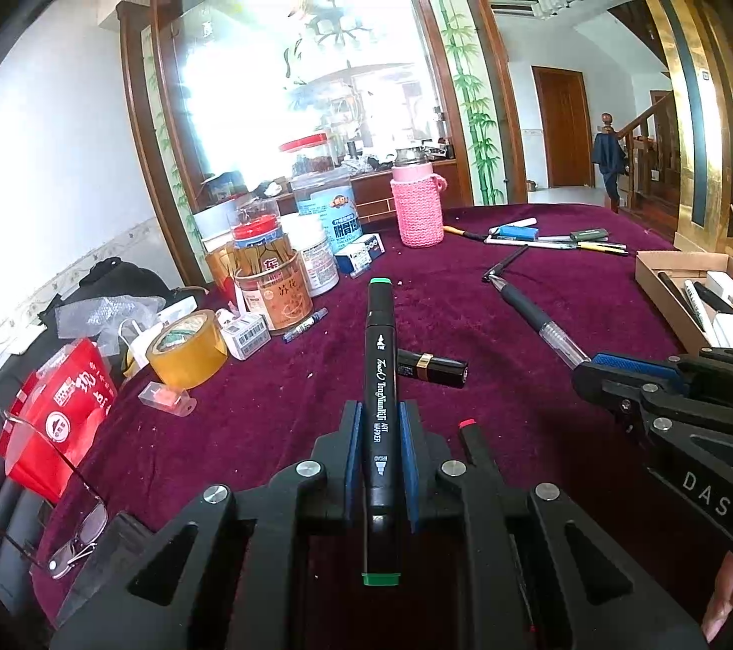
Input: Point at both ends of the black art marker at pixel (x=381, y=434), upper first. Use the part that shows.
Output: (x=378, y=278) and (x=383, y=586)
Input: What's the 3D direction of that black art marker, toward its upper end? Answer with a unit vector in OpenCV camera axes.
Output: x=0.01, y=-0.79, z=0.62
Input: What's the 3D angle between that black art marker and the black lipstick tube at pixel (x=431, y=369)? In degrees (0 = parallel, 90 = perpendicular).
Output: 63°.
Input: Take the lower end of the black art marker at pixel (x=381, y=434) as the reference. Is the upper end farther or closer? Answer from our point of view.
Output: Farther.
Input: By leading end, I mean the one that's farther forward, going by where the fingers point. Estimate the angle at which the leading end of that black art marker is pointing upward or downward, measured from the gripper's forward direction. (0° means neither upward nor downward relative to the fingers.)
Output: 37° upward.
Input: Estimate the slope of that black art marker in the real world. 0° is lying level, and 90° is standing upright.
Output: 19°.
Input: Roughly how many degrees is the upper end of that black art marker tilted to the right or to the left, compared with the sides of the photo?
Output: 1° to the left.
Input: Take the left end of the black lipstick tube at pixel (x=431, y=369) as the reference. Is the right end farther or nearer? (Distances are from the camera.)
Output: Nearer.
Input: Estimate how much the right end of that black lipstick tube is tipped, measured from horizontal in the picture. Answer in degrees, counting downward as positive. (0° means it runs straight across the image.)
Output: 13
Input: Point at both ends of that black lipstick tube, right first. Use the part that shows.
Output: (x=467, y=377) and (x=394, y=360)
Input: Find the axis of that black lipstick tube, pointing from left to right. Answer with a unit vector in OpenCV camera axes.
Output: x=0.82, y=0.15, z=-0.55
